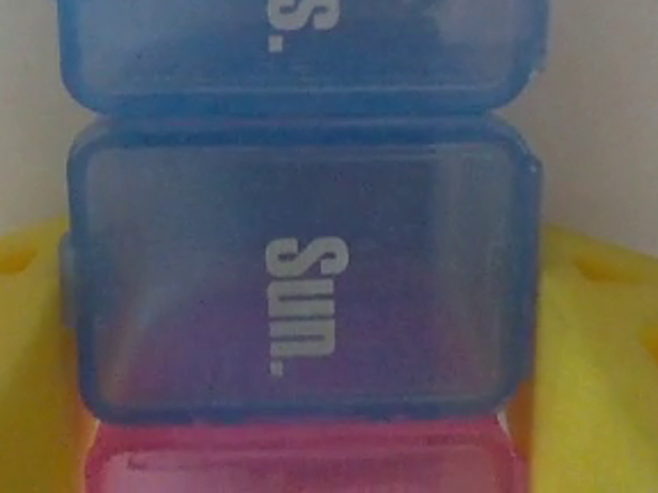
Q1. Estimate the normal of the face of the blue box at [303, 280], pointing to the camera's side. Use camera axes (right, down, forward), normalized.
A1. [0.07, 0.43, -0.90]

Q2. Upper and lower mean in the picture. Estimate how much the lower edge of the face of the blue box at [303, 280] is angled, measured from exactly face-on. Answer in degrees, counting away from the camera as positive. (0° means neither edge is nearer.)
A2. 28

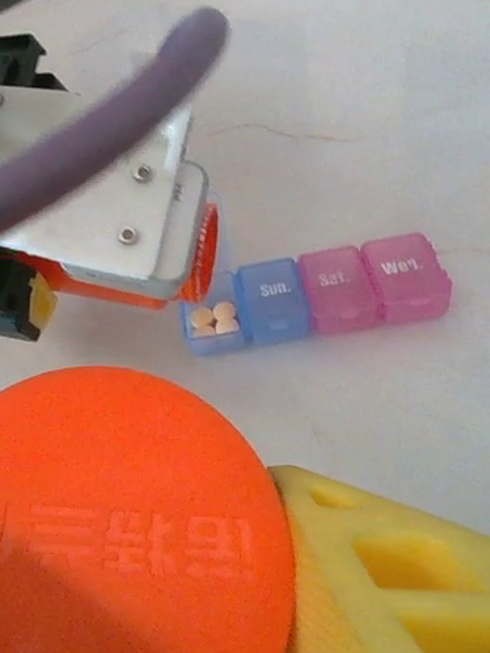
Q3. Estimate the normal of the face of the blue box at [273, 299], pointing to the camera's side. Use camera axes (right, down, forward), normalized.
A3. [-0.16, -0.59, -0.79]

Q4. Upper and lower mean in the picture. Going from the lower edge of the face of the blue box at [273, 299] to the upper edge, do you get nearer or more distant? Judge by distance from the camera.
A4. More distant

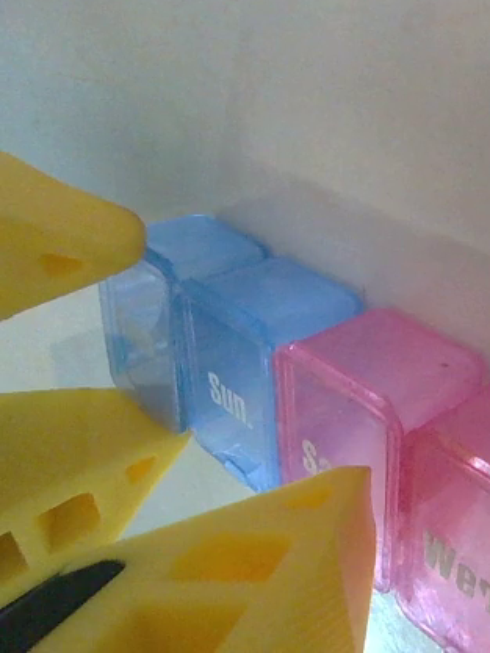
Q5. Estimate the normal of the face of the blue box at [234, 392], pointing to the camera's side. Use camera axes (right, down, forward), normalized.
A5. [-0.82, 0.33, -0.47]

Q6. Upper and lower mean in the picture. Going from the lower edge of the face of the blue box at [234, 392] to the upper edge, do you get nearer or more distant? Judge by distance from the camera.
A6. Nearer

